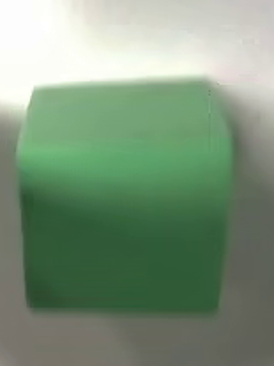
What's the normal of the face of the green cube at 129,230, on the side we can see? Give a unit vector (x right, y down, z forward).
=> x=0.05, y=0.45, z=-0.89
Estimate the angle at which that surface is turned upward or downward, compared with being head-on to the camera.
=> 31 degrees down
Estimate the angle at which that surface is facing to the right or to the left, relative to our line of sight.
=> 3 degrees right
